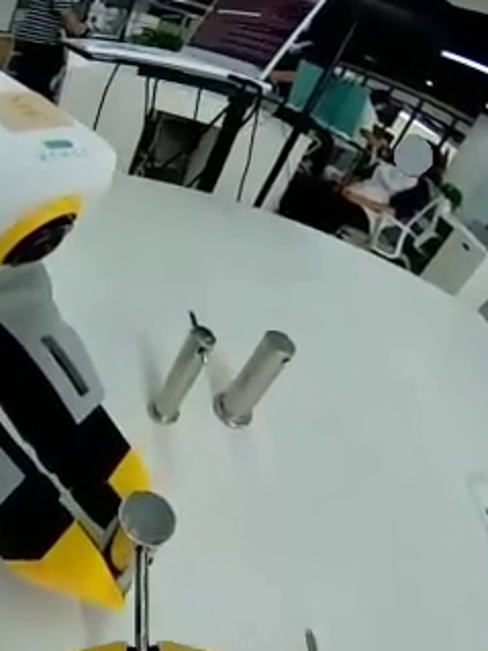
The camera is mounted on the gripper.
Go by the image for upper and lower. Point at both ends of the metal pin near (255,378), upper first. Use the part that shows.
(286,334) and (223,422)
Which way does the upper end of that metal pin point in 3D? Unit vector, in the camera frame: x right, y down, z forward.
(0.45, -0.73, -0.51)
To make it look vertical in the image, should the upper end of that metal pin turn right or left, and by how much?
turn it left by 36 degrees
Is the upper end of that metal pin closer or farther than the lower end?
closer
